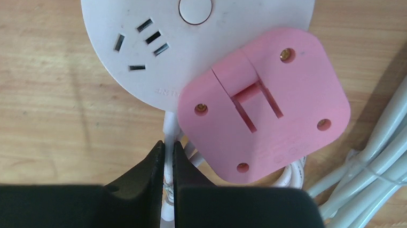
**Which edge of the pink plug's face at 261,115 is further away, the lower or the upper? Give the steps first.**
Normal (right, down, forward): x=0.03, y=0.39, z=-0.92
Result: The lower edge

